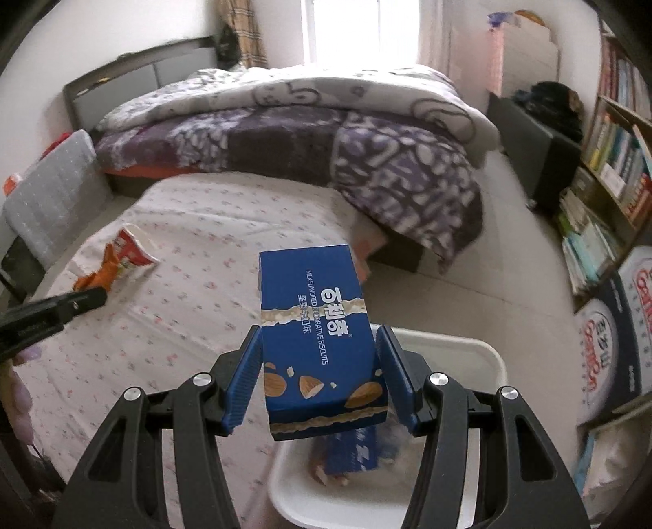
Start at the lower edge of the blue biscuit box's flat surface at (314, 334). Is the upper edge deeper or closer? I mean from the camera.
deeper

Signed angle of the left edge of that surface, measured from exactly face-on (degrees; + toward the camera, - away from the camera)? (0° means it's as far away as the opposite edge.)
2

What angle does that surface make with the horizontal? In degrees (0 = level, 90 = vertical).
7°

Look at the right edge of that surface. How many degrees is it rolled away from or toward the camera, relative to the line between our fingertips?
3° away

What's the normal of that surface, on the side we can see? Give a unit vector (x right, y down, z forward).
[0.07, -0.59, -0.80]

